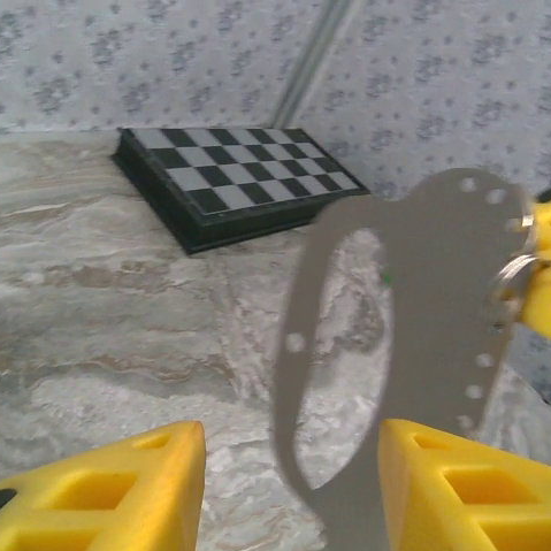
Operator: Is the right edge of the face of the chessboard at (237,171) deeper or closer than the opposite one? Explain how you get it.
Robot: Normal (right, down, forward): x=0.42, y=-0.67, z=-0.61
Result: Deeper
